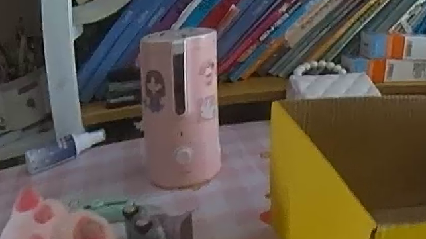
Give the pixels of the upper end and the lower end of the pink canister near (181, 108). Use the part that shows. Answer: (181, 28) and (185, 189)
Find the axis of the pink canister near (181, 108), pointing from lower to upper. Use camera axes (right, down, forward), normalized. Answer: (-0.04, -0.95, -0.30)
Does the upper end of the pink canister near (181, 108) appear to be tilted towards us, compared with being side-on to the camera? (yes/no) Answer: Yes
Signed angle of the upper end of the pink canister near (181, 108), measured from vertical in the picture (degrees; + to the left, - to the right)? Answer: 1
